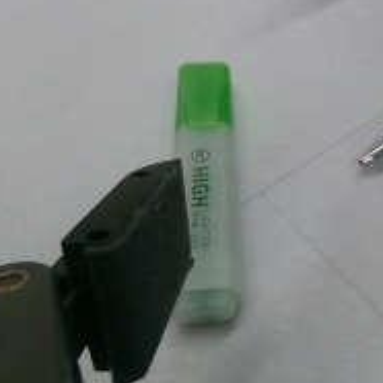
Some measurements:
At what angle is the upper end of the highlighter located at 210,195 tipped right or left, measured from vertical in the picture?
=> 6 degrees left
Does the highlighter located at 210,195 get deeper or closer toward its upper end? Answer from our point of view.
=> deeper
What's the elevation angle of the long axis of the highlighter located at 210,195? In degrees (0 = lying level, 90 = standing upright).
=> 0 degrees
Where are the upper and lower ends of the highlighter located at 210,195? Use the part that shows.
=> 197,62 and 223,321
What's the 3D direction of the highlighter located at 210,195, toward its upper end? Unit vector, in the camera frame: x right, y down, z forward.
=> [-0.05, -0.80, 0.59]
